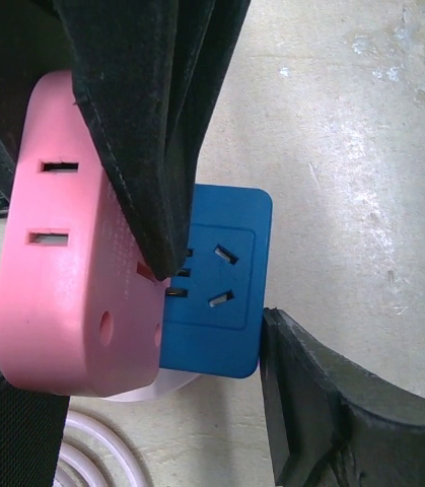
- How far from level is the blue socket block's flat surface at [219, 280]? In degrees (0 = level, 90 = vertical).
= 4 degrees
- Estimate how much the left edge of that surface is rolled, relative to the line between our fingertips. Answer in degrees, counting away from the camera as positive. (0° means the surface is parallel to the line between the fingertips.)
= 4
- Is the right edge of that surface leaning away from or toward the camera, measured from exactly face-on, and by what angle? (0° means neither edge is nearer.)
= toward by 1 degree
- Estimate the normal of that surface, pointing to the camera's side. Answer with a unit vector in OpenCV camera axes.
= (-0.03, -0.17, -0.99)
